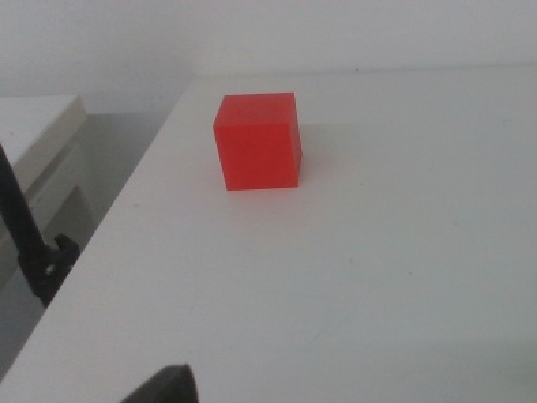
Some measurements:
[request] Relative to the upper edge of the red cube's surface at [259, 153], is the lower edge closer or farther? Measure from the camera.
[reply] Farther
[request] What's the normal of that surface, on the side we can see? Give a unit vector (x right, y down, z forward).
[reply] x=-0.08, y=0.61, z=-0.79
